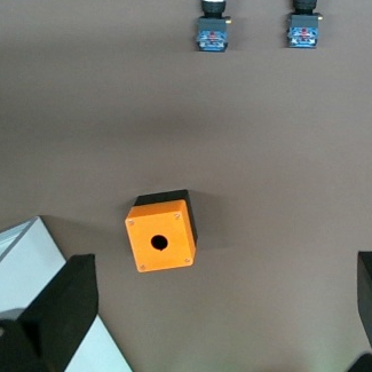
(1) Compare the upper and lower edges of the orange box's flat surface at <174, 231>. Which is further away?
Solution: lower
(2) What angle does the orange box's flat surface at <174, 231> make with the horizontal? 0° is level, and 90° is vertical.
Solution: 3°
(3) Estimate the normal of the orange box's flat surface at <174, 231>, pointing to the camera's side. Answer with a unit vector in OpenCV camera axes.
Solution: x=-0.10, y=0.41, z=-0.91
